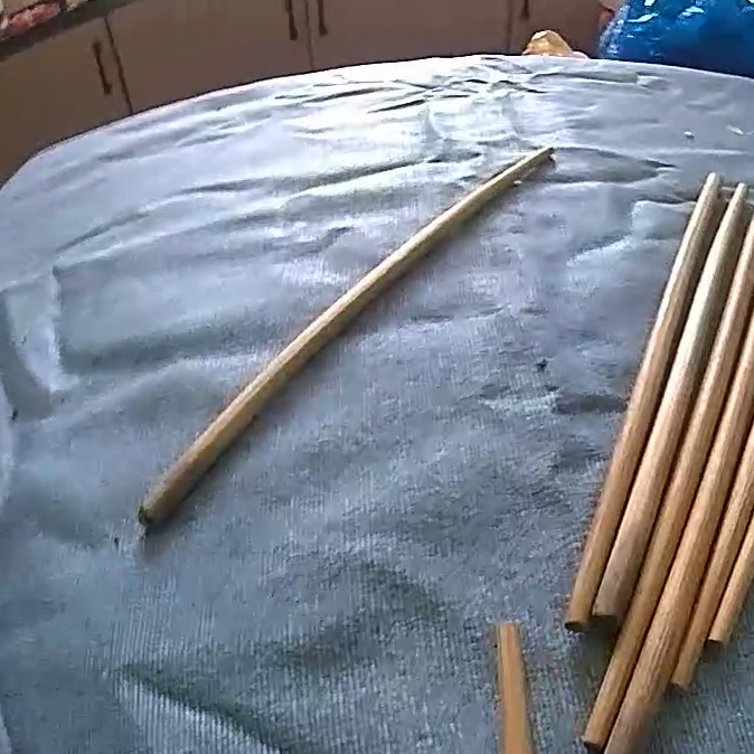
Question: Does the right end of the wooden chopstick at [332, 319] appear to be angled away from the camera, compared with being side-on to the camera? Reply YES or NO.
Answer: YES

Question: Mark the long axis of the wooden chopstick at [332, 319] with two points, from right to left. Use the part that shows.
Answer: [551, 148] and [143, 525]

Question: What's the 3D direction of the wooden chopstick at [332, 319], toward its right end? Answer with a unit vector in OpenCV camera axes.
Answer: (0.54, -0.61, 0.58)

